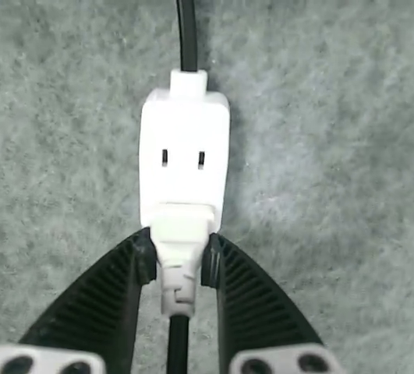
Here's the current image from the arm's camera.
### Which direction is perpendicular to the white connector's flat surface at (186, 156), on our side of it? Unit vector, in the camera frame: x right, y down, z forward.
[0.04, 0.39, -0.92]

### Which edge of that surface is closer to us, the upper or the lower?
upper

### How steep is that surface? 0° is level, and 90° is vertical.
5°

